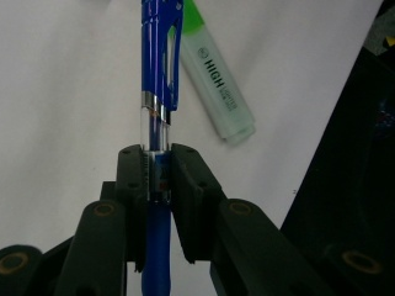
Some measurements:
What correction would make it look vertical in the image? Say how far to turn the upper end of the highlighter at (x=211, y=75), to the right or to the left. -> Turn it 23 deg right.
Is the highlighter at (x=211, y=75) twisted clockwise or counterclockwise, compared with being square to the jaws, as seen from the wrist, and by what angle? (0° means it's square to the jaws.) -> 25 deg CCW.
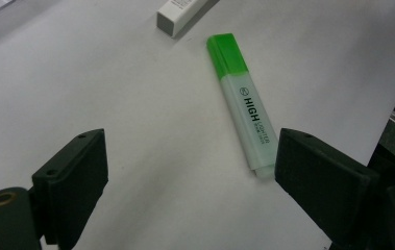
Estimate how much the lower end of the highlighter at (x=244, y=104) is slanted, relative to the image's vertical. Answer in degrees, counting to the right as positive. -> 21
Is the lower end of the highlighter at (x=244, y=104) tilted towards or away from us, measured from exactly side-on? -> Towards.
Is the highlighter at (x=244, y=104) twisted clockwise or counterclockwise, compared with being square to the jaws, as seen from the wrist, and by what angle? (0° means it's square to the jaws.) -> 17 deg CCW.
